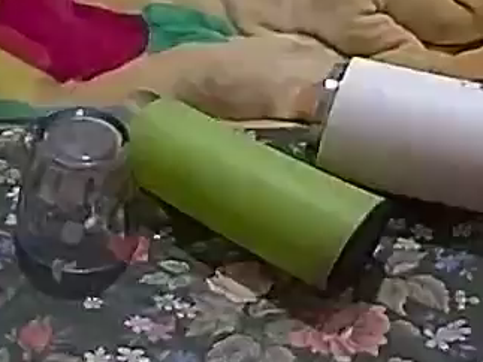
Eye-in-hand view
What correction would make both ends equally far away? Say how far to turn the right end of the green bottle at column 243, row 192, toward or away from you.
turn it away from me by 21 deg

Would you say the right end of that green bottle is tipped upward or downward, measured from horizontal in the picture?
down

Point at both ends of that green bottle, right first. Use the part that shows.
column 365, row 257 and column 124, row 120

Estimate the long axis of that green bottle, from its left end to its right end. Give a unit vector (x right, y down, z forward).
[0.79, 0.49, -0.36]

